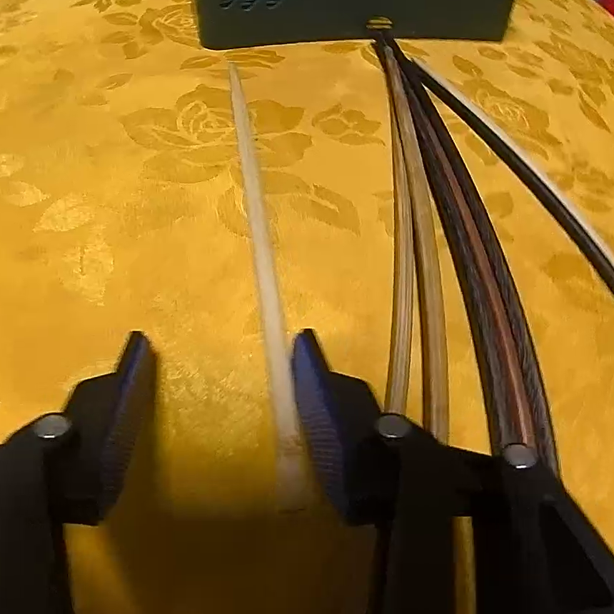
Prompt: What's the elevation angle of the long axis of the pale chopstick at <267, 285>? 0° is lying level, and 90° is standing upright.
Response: 0°

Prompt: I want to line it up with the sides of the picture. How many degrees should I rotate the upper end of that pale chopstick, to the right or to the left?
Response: turn it 8° to the right

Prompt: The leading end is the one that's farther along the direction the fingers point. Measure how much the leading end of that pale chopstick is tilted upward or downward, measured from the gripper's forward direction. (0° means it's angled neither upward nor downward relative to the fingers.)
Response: 39° upward

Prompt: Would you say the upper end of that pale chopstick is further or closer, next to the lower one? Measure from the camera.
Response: further

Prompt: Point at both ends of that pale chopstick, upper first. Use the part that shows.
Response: <232, 61> and <294, 509>

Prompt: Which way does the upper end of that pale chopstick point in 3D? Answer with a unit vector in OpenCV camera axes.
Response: [-0.17, -0.89, 0.42]

